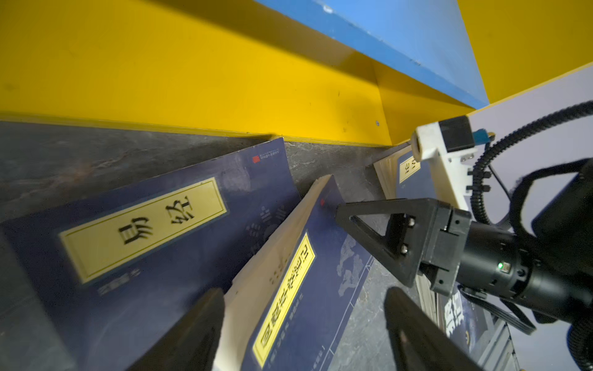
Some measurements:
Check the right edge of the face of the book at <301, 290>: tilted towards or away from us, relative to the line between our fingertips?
away
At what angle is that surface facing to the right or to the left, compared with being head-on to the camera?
right by 53 degrees
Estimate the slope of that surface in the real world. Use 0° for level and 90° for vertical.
18 degrees
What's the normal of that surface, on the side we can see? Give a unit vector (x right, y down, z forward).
(0.76, -0.04, -0.65)
